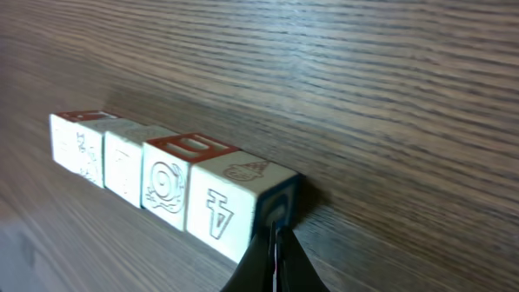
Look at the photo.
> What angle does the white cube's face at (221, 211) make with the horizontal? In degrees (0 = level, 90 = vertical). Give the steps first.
Normal (right, down, forward): x=-0.57, y=0.14, z=-0.81
Up: x=-0.58, y=0.17, z=-0.80
Result: 2 degrees
